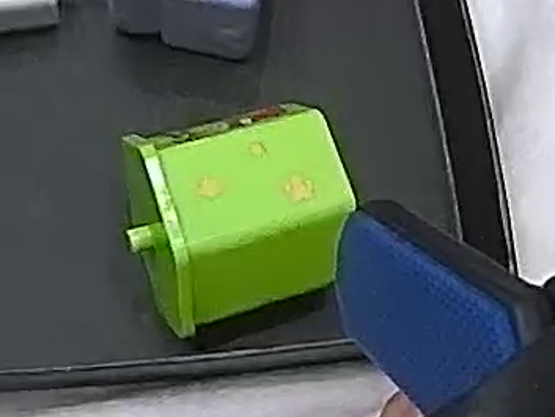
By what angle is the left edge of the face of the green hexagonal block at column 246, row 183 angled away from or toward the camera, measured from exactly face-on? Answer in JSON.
{"direction": "toward", "degrees": 11}
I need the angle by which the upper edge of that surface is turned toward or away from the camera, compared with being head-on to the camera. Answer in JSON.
{"direction": "away", "degrees": 23}
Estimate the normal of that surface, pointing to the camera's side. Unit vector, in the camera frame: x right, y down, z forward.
x=0.20, y=-0.37, z=-0.91
